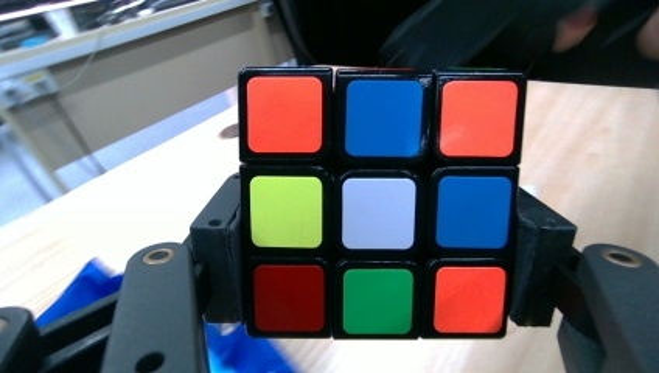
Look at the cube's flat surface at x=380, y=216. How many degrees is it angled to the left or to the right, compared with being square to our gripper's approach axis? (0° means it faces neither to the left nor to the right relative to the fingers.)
To the left by 2 degrees
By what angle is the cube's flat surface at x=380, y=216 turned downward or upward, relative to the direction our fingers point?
Upward by 12 degrees
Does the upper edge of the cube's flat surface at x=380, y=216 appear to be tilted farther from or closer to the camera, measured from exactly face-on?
Closer to the camera
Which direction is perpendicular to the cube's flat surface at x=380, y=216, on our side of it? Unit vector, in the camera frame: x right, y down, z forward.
x=-0.04, y=0.09, z=-1.00
